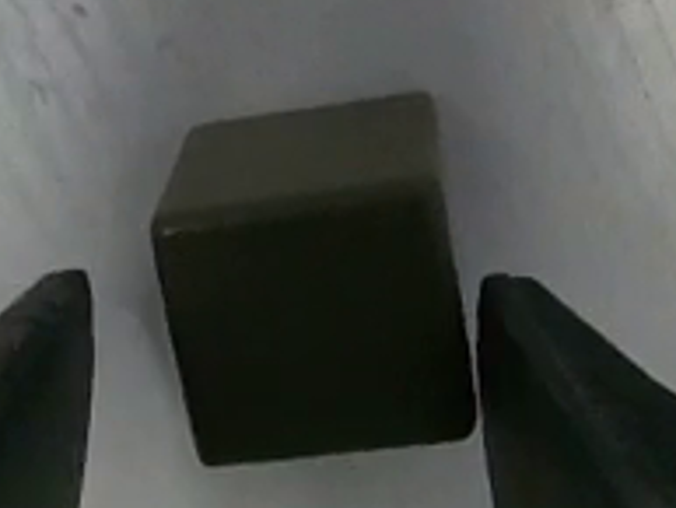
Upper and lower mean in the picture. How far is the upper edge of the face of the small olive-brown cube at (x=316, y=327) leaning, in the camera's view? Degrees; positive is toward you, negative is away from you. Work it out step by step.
Normal (right, down, forward): (-0.07, 0.38, -0.92)
Result: 26

